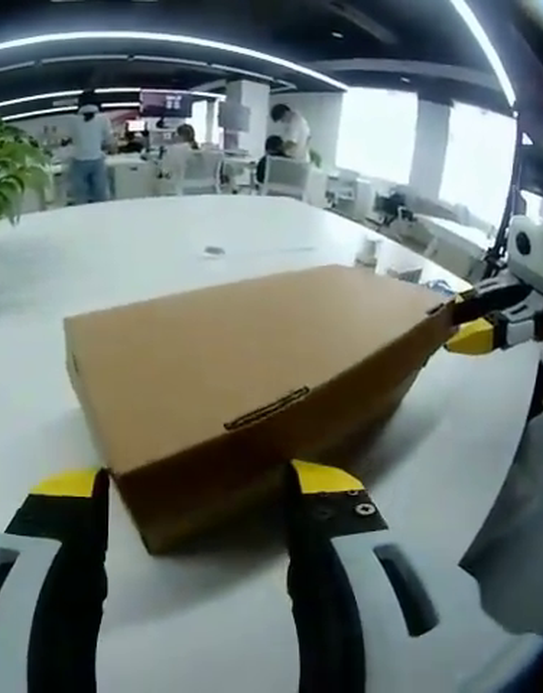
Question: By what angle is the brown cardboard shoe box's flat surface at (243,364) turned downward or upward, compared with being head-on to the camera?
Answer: Up by 56 deg.

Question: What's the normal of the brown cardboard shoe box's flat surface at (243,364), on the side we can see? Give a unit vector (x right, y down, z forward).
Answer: (0.07, -0.86, -0.50)

